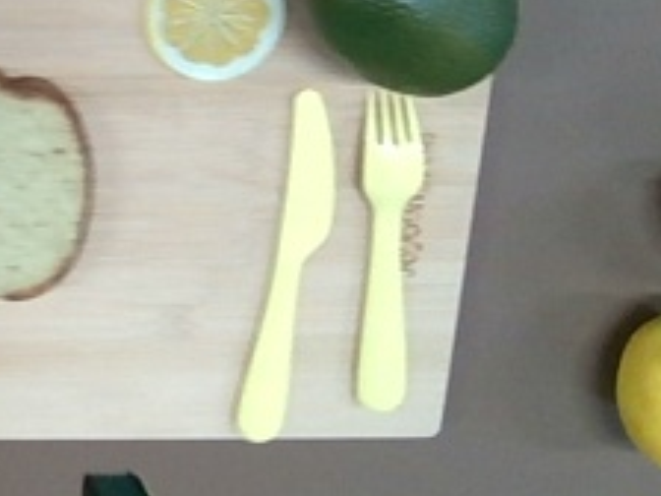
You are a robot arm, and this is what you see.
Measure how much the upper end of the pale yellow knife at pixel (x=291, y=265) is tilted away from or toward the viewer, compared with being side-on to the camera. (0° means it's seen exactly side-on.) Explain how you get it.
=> Ends: upper (x=326, y=92); lower (x=254, y=442)
Axis, lower to upper (right, down, forward): [0.21, -0.92, -0.32]
Result: 20 degrees toward
